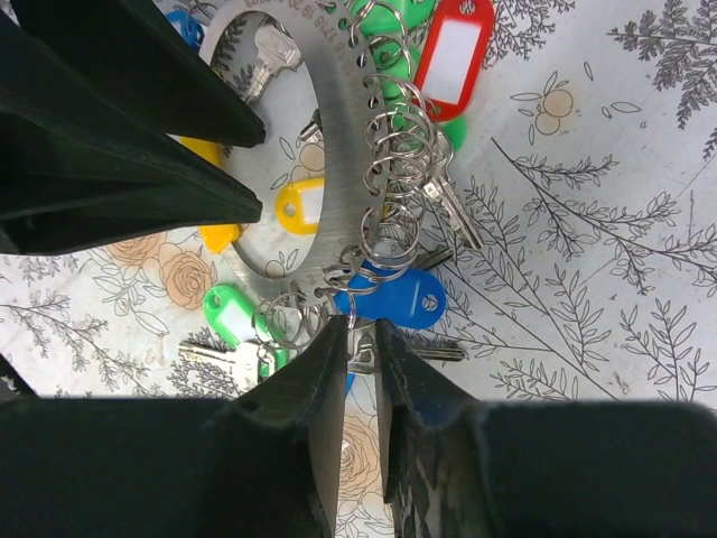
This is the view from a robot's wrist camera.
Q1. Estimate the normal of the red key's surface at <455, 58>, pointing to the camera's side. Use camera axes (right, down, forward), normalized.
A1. [-0.16, 0.00, -0.99]

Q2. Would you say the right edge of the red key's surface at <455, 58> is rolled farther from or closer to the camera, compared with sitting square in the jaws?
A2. Closer.

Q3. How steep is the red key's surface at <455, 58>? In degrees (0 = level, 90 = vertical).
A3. 8°.

